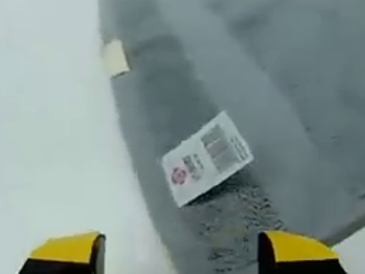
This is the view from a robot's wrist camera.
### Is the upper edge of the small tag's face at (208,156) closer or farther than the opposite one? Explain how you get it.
Normal (right, down, forward): x=-0.46, y=-0.44, z=-0.77
Result: Farther.

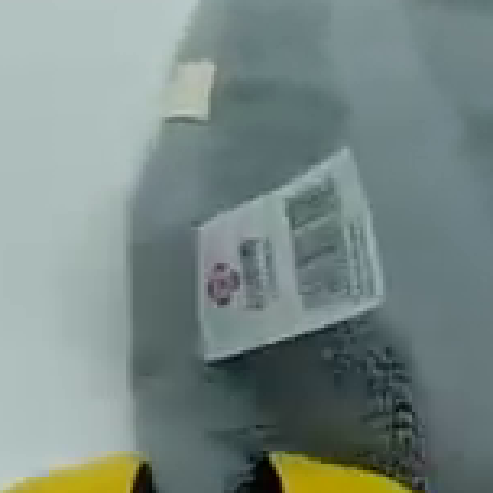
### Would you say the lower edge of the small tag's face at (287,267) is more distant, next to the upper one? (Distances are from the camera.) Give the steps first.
Normal (right, down, forward): x=-0.51, y=-0.52, z=-0.69
Result: No.

